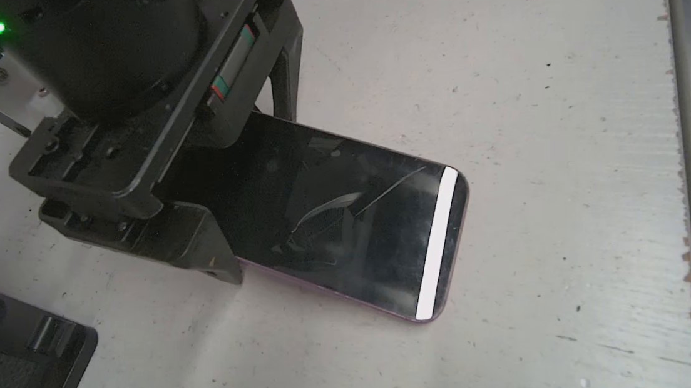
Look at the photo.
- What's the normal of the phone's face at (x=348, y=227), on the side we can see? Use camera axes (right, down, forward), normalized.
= [-0.02, -0.18, -0.98]
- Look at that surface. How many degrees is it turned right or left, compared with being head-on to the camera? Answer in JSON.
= {"direction": "left", "degrees": 1}
